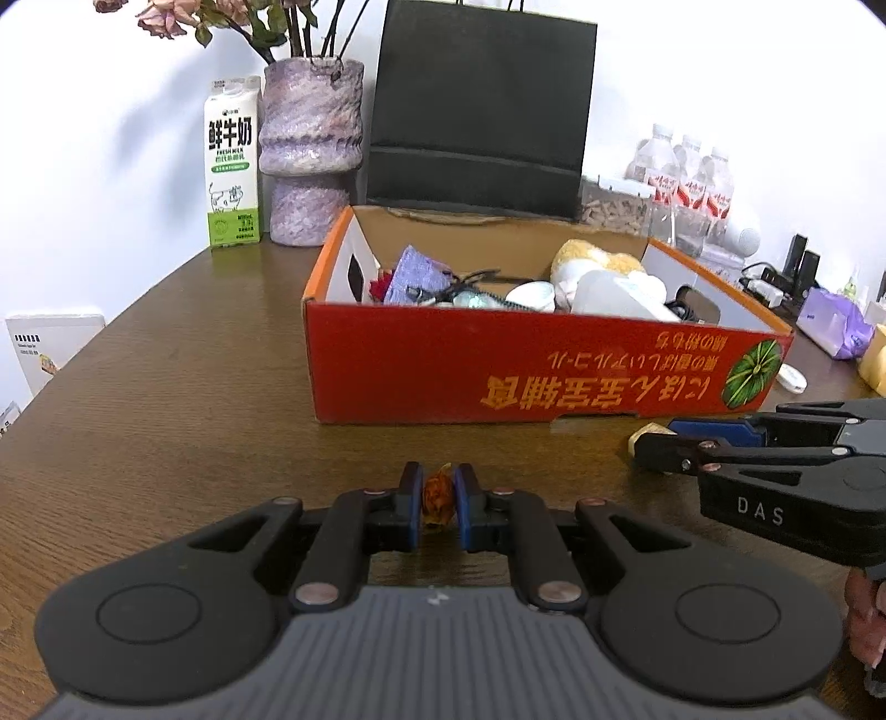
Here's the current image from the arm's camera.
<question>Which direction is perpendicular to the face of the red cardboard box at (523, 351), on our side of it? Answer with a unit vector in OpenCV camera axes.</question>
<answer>(0.11, 0.57, -0.82)</answer>
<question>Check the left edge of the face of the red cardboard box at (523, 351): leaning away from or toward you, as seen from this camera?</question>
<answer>Toward me.</answer>
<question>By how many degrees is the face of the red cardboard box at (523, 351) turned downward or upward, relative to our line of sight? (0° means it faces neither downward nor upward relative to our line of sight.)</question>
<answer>35° downward.</answer>
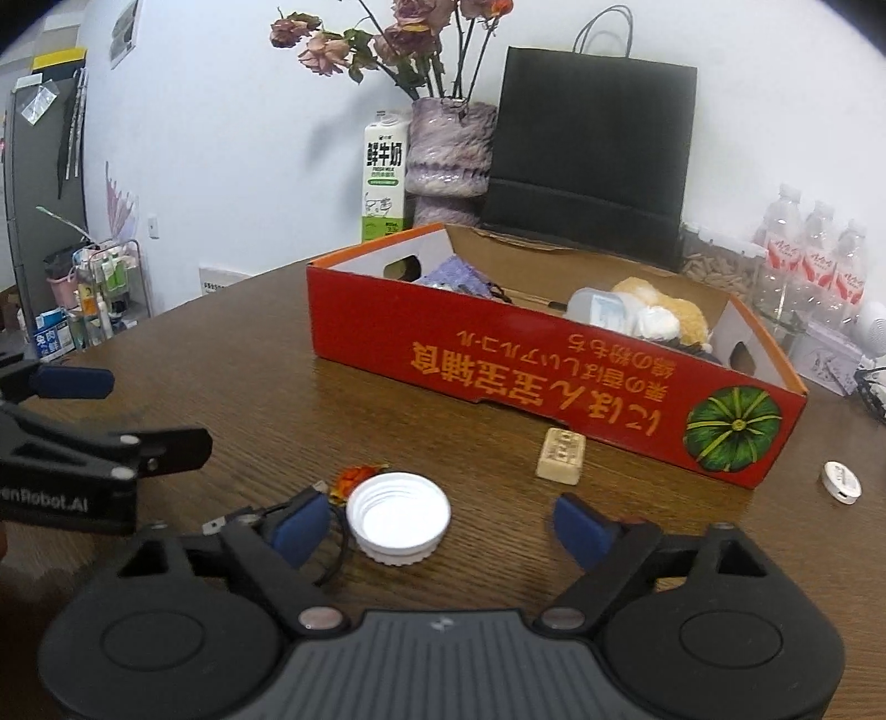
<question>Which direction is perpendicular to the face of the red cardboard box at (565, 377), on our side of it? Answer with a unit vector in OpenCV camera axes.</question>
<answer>(-0.42, 0.44, -0.79)</answer>
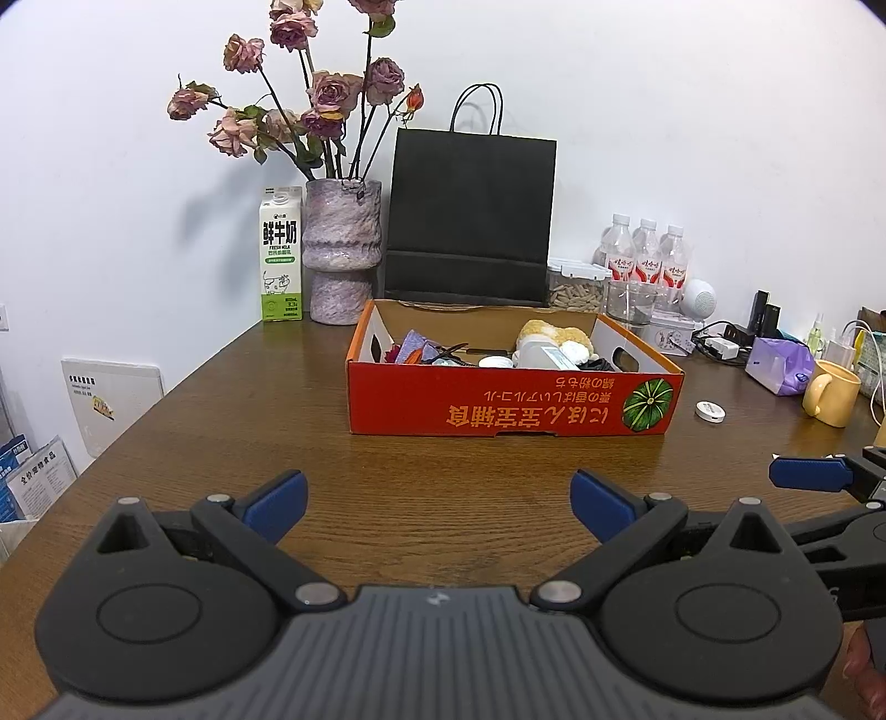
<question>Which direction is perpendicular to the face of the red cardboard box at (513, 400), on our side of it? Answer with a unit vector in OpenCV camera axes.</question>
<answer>(0.07, 0.41, -0.91)</answer>
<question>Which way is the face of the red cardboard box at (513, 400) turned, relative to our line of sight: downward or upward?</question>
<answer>Downward.</answer>
